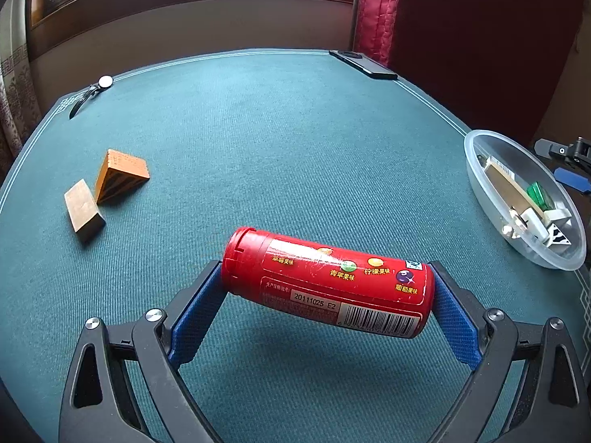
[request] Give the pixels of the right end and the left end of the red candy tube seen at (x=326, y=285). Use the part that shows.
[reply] (x=431, y=305) and (x=223, y=255)
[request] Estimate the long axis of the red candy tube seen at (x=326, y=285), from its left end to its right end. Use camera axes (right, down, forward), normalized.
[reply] [0.94, 0.22, -0.25]
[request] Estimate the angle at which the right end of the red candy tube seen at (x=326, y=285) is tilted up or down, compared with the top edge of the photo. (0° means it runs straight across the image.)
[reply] 13° down
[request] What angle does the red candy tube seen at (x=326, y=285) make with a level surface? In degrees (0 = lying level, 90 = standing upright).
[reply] 8°
